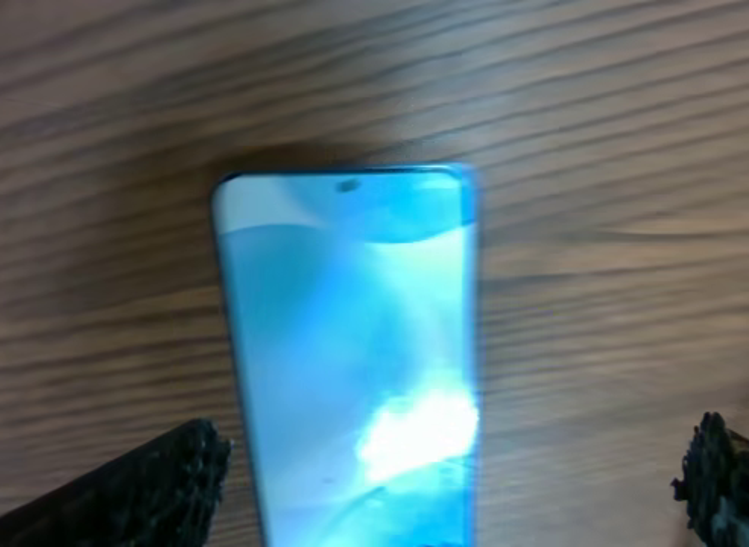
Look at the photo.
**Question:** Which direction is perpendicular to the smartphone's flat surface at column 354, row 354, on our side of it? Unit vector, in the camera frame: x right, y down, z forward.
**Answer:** x=0.00, y=0.27, z=-0.96

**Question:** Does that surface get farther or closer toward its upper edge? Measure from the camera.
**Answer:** closer

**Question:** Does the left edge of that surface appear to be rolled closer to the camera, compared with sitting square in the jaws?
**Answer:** yes

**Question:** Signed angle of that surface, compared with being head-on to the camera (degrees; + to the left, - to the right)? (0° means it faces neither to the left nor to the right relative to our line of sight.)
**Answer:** 2

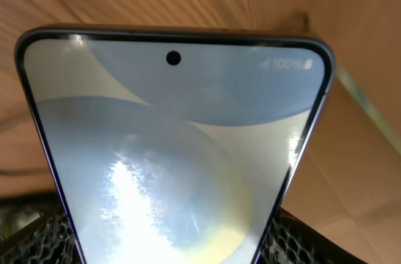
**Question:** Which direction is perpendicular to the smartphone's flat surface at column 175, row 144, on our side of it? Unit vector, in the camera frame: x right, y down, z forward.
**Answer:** x=0.06, y=0.49, z=-0.87

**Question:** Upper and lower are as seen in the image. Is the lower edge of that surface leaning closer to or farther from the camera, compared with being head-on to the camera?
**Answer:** farther from the camera

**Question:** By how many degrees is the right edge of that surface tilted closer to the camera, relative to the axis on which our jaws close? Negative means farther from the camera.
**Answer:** 2

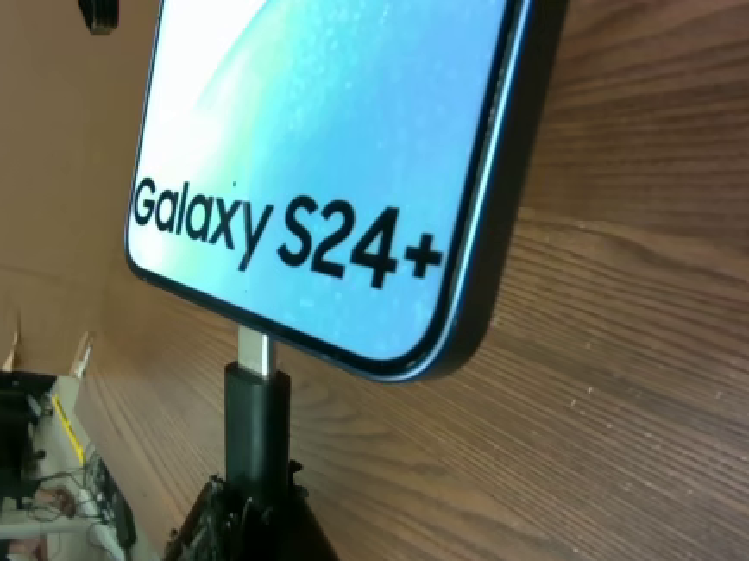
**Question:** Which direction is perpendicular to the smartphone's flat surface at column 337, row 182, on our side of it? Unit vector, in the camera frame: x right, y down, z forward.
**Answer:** x=-0.61, y=-0.10, z=-0.78

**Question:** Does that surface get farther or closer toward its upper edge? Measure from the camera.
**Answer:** farther

